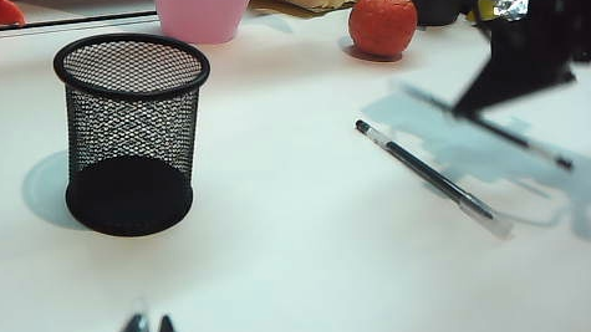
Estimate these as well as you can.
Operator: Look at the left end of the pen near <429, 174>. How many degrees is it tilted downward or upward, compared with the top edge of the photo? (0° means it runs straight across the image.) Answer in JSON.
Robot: {"direction": "up", "degrees": 36}
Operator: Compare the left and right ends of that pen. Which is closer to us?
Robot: The right end
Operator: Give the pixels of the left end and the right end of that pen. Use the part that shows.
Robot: <356, 121> and <510, 234>
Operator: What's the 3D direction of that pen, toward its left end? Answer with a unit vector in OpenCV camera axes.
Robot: (-0.55, -0.53, 0.64)
